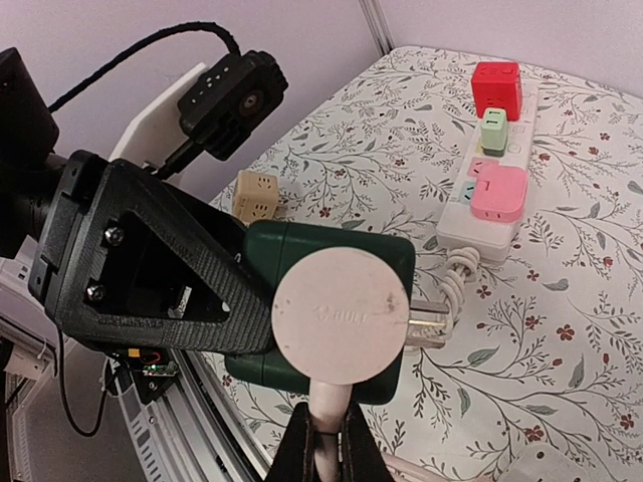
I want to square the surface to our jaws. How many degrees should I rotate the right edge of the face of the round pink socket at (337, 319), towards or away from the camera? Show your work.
Normal (right, down, forward): (0.03, -0.27, -0.96)
Line between the fingertips: (1.00, -0.02, -0.01)
Result: turn it 3 degrees towards the camera

